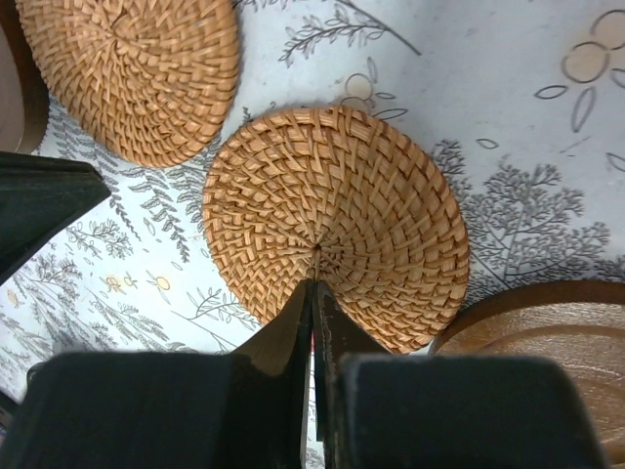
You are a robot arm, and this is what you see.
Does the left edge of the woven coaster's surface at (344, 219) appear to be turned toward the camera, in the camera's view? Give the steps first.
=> Normal (right, down, forward): (-0.38, 0.42, -0.82)
Result: no
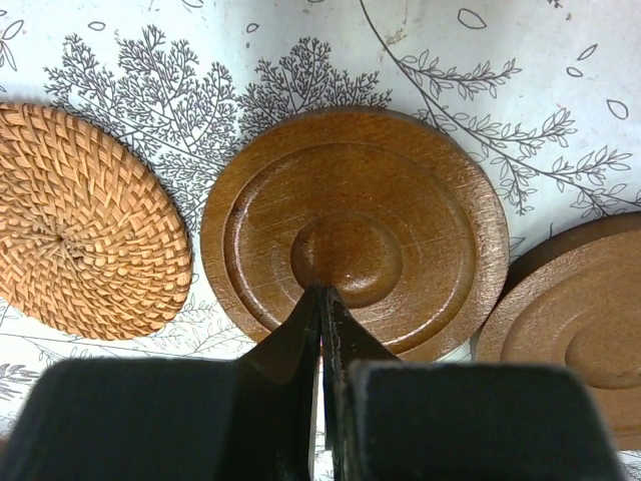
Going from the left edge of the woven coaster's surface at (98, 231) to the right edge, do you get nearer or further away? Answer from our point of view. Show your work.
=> Normal (right, down, forward): (-0.14, 0.48, -0.87)
Result: nearer
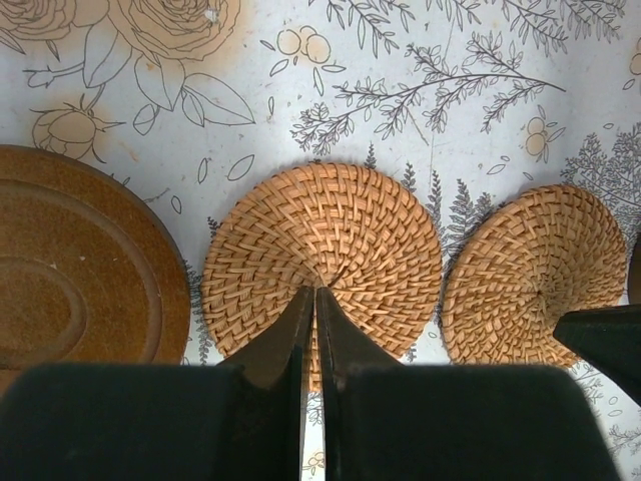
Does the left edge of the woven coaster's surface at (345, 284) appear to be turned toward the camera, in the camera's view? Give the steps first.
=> Normal (right, down, forward): (0.24, 0.27, -0.93)
Result: yes
